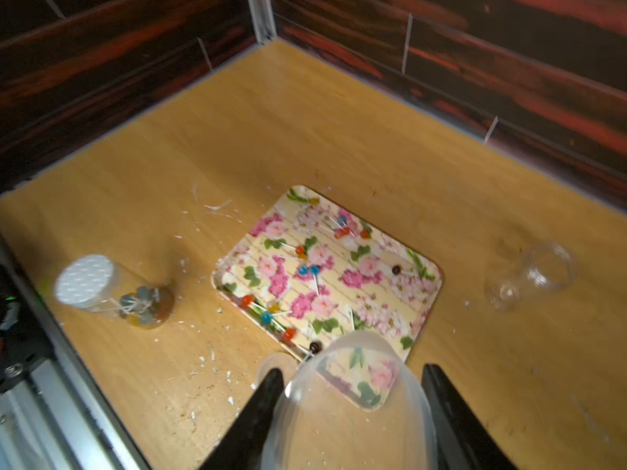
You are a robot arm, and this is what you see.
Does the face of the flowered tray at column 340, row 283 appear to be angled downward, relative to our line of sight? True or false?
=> False
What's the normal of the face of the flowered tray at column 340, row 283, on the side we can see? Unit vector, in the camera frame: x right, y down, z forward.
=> x=-0.10, y=-0.49, z=-0.87
